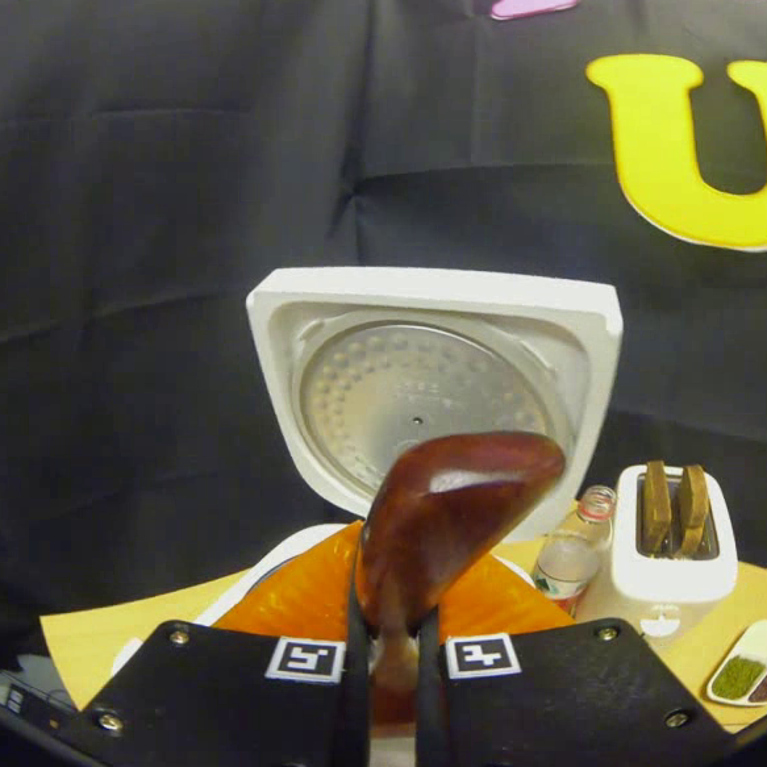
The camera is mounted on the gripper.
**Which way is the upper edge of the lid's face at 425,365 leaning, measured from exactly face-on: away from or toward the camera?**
Toward the camera.

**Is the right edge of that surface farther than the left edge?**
No.

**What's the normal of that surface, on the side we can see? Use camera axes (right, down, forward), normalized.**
[-0.39, 0.56, -0.73]

